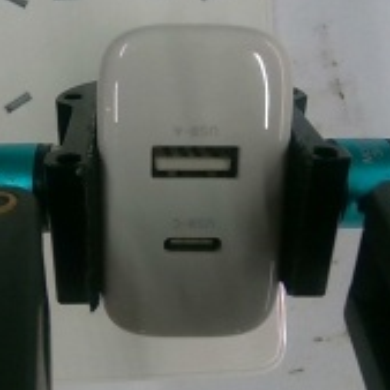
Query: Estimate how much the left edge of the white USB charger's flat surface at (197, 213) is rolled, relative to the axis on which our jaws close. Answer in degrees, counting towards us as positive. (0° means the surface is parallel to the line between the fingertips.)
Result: -1
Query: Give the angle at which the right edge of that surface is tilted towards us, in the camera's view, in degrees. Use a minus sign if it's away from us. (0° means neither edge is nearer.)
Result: -7
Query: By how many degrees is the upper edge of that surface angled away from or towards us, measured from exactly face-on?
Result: 20 deg towards
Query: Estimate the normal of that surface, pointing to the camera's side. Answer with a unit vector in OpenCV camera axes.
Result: [0.11, 0.30, -0.95]
